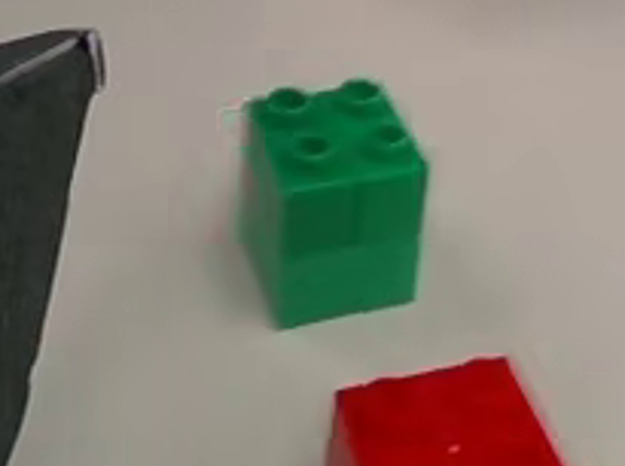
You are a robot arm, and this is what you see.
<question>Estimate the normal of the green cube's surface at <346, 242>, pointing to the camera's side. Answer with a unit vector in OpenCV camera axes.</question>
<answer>[0.30, 0.63, -0.72]</answer>
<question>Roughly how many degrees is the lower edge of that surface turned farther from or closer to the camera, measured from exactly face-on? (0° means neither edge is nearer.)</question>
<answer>Farther by 42°.</answer>
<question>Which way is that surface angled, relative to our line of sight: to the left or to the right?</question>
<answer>Right.</answer>
